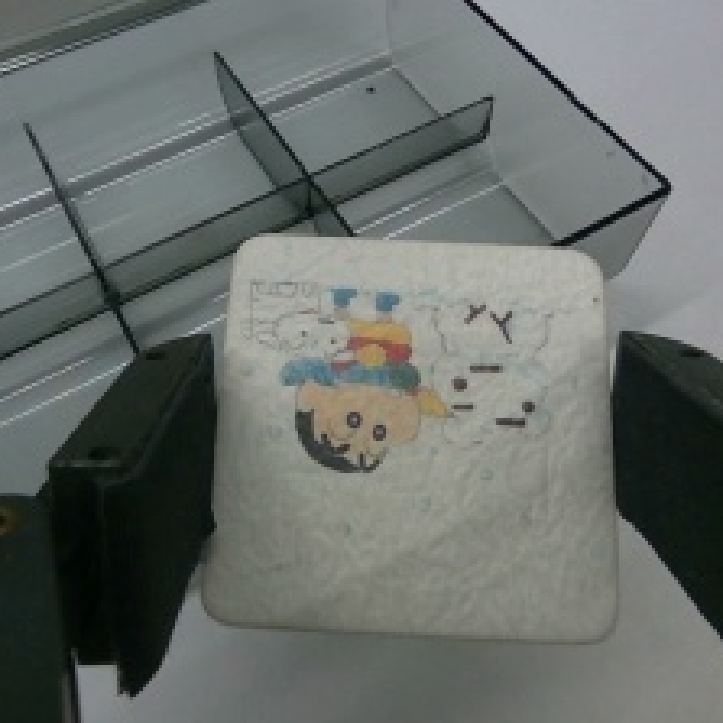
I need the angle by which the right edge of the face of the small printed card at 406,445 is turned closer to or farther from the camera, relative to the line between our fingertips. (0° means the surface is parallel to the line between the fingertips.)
0 degrees

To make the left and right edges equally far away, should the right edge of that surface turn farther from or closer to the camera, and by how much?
Turn it closer to the camera by 4 degrees

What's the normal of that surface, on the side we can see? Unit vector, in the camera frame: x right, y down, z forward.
[0.00, -0.19, -0.98]

